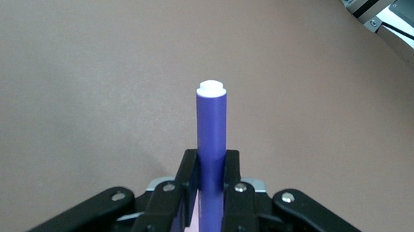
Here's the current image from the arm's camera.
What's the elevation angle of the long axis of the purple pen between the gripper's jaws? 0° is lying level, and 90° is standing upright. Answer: 38 degrees
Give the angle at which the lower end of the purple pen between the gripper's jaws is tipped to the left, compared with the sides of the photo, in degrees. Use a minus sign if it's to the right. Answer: 0
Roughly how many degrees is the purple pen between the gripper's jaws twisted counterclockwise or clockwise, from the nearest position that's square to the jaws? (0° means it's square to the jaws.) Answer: CW by 2 degrees
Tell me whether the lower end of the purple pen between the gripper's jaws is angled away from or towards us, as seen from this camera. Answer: away
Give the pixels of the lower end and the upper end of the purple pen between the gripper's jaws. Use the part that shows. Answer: <211, 231> and <212, 80>
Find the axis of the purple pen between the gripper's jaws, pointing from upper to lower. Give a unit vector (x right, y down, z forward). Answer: (0.00, 0.91, 0.42)
